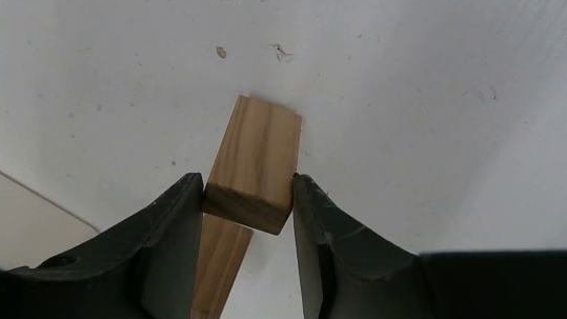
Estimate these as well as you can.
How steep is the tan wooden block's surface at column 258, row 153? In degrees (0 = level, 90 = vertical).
84 degrees
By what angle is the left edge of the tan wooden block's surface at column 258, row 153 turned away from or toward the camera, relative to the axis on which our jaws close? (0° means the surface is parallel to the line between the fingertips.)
toward the camera by 15 degrees
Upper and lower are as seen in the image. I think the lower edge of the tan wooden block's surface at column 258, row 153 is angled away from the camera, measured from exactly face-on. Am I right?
no
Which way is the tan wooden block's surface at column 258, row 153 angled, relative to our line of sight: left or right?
right
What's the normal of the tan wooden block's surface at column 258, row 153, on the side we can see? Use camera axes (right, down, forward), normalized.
[0.29, -0.72, -0.64]
